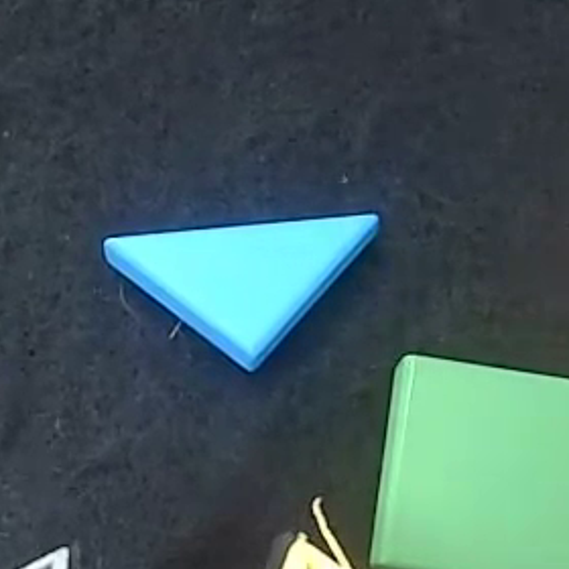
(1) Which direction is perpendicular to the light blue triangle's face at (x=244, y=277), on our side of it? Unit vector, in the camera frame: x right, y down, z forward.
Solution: [0.03, -0.43, -0.90]
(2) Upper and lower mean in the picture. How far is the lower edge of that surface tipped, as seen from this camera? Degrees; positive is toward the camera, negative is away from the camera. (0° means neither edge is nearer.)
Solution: 26
